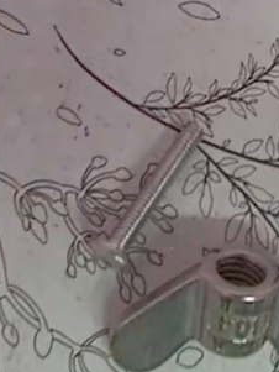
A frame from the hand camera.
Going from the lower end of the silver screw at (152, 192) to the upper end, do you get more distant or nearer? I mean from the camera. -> more distant
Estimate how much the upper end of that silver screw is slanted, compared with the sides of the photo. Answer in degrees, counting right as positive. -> 35
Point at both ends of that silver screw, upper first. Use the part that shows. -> (201, 121) and (100, 268)
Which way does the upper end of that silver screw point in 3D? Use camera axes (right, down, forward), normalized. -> [0.59, -0.77, 0.25]
